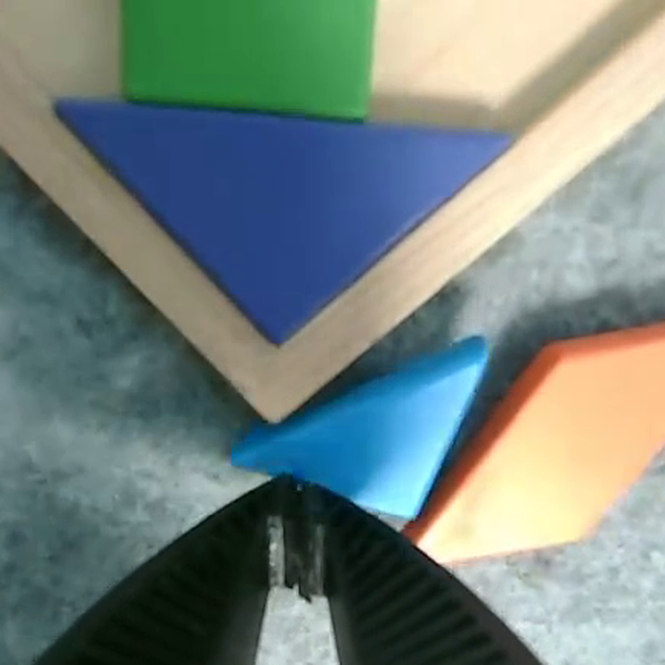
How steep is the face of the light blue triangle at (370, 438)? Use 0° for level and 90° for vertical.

8°

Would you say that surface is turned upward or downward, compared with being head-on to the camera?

Downward

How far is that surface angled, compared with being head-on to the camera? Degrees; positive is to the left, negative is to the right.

3

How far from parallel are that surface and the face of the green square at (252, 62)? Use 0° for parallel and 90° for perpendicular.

8°

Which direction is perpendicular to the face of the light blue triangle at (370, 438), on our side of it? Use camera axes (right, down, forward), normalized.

x=-0.09, y=0.31, z=-0.95

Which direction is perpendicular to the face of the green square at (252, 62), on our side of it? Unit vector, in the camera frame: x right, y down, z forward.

x=0.03, y=0.24, z=-0.97

